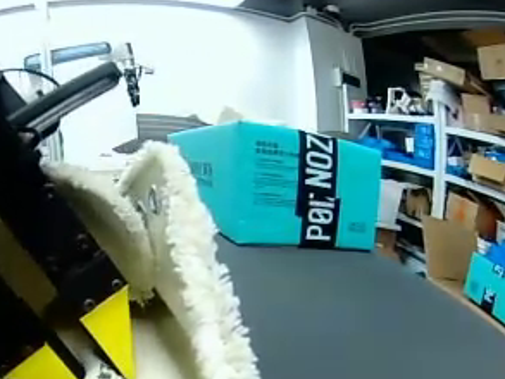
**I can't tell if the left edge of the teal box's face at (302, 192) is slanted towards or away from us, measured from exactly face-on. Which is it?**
towards us

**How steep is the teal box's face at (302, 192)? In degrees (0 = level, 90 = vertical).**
89°

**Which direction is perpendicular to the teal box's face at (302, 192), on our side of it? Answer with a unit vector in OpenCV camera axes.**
[0.43, 0.12, -0.89]

